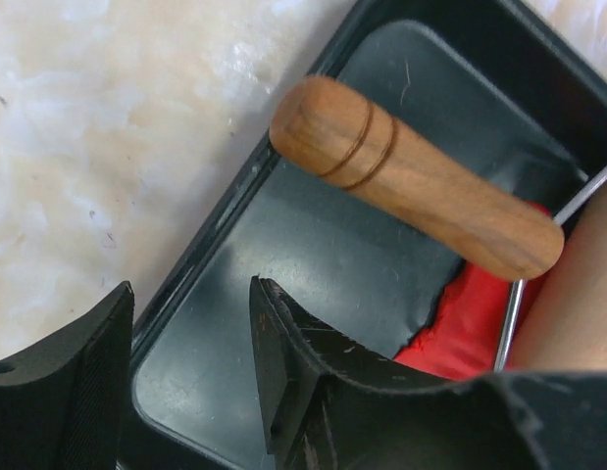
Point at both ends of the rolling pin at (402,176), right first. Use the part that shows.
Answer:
(550,267) and (280,102)
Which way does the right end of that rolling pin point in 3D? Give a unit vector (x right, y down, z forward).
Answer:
[0.78, 0.42, 0.46]
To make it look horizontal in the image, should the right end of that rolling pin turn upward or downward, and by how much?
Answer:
turn it 31 degrees up
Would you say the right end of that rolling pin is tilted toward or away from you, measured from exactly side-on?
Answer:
away
